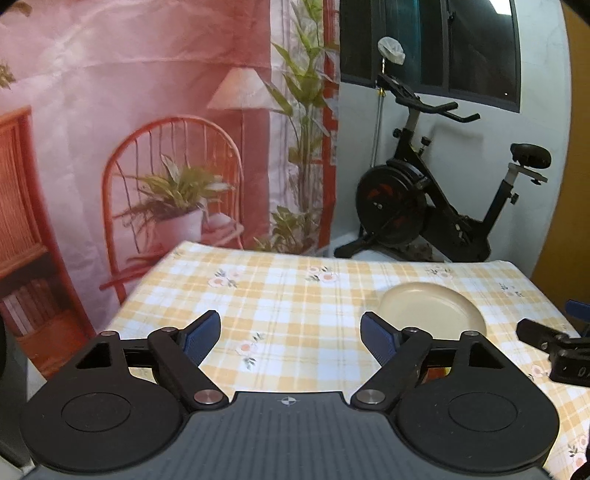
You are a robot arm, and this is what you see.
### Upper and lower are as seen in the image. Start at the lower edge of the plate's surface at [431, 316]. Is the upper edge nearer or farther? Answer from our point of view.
farther

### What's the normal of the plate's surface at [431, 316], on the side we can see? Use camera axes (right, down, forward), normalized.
x=0.01, y=-0.87, z=-0.49

